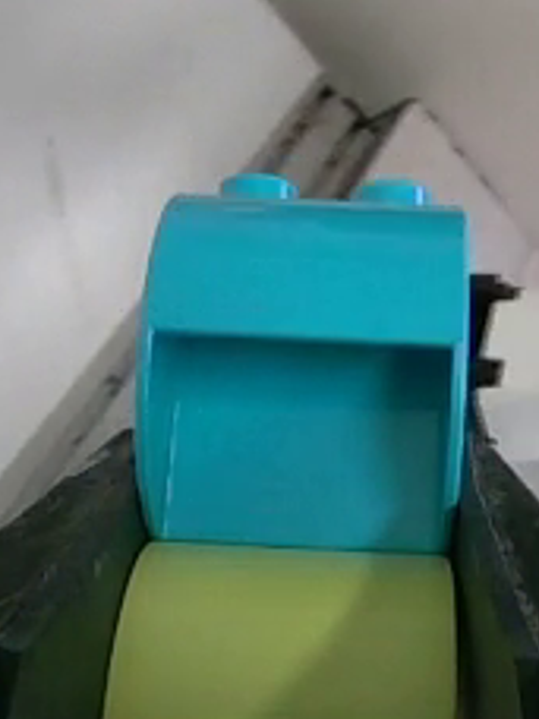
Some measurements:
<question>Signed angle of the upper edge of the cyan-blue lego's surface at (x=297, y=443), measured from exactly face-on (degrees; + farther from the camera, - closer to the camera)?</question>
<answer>-4</answer>
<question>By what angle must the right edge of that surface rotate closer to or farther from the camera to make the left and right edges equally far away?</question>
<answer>Turn it farther from the camera by 4 deg</answer>
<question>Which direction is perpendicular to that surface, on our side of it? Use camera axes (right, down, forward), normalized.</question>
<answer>x=-0.10, y=0.00, z=-1.00</answer>
